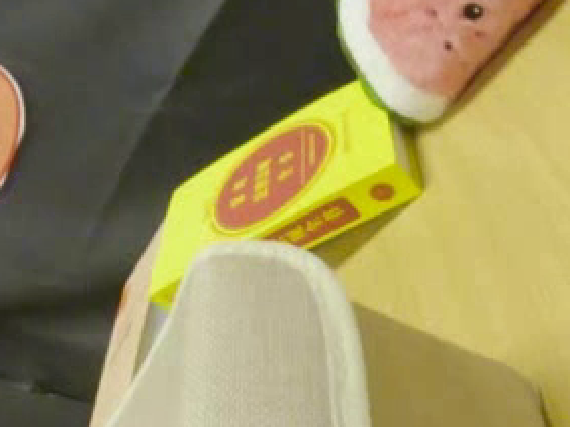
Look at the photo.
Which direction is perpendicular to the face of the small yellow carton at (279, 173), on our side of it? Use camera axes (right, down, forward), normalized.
(-0.62, -0.57, -0.53)
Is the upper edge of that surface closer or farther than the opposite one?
Farther
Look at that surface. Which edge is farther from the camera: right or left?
The left edge
